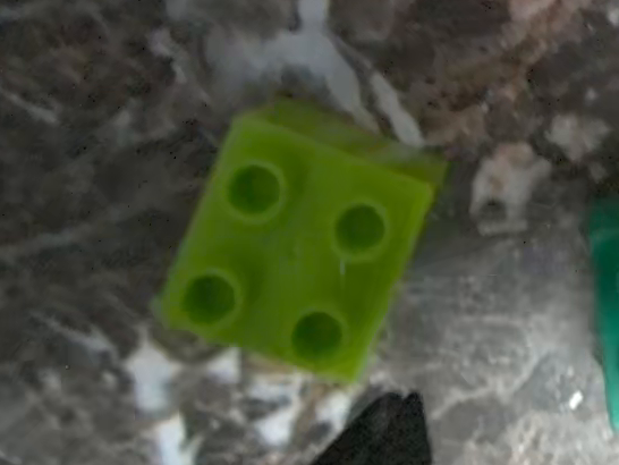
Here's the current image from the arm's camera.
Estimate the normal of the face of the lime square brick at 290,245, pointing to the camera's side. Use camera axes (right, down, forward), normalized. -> (-0.21, 0.22, -0.95)
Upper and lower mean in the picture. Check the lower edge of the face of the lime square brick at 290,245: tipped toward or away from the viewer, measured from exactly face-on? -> Away
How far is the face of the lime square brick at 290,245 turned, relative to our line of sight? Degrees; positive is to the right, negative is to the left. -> -14
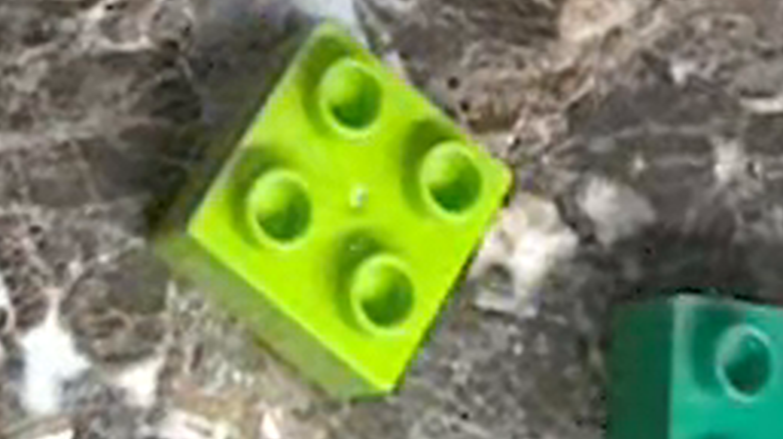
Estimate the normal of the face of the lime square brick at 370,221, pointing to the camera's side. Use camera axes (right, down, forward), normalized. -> (0.37, -0.10, -0.92)
